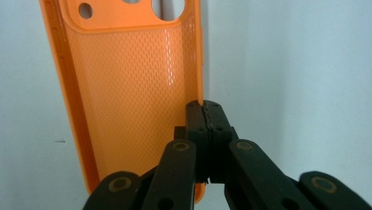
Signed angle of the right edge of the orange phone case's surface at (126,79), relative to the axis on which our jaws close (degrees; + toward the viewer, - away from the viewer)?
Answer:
-3
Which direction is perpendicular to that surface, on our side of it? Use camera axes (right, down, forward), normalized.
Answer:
(0.06, 0.25, -0.97)
